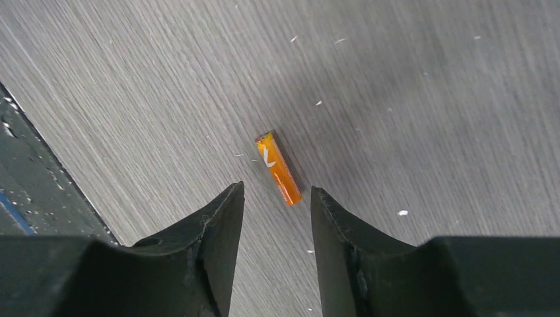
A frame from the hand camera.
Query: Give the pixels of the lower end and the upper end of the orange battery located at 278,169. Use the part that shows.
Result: 296,203 and 261,135
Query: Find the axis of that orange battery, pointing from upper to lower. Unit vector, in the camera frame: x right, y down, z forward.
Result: x=0.43, y=0.85, z=0.32
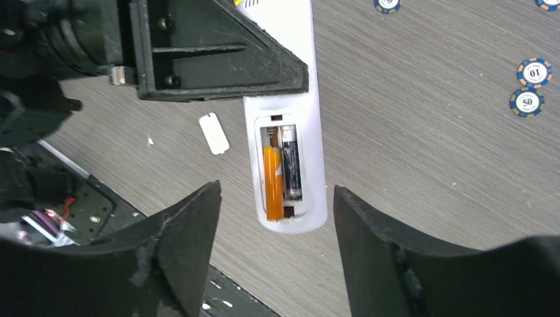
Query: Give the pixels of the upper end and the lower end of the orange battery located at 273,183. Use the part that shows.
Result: 272,146 and 275,221
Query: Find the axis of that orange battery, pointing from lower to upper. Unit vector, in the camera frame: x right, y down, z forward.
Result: x=-0.03, y=-0.99, z=-0.14
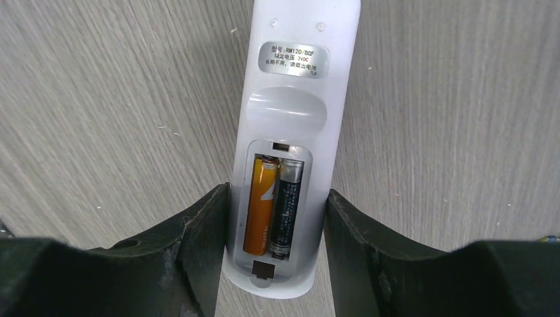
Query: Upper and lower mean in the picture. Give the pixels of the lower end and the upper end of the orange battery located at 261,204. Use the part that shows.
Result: 254,255 and 267,156
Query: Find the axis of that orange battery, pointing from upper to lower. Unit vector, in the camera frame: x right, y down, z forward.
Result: x=-0.13, y=0.98, z=0.17
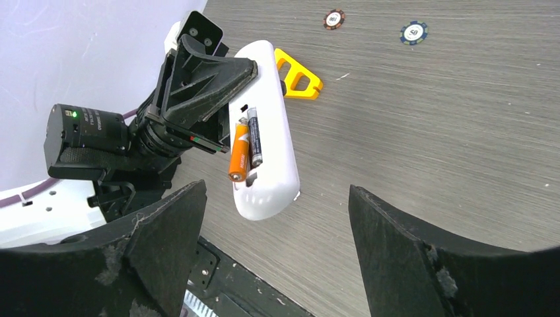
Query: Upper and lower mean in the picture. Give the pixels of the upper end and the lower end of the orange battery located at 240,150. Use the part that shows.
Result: 243,118 and 237,182
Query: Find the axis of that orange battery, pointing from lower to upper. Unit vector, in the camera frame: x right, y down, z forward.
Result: x=0.01, y=-0.82, z=0.57
